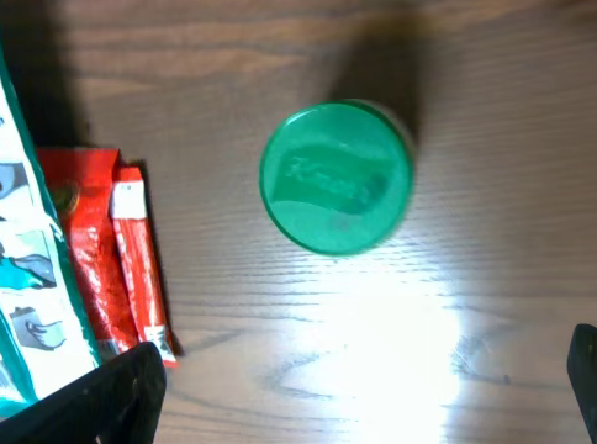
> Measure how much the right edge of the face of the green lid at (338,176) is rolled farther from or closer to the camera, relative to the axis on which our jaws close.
8 degrees closer
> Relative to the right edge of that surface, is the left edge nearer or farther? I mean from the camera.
farther
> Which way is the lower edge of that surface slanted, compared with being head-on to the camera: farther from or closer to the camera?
farther
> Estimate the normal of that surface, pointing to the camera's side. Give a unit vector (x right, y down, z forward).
[-0.28, 0.26, -0.92]
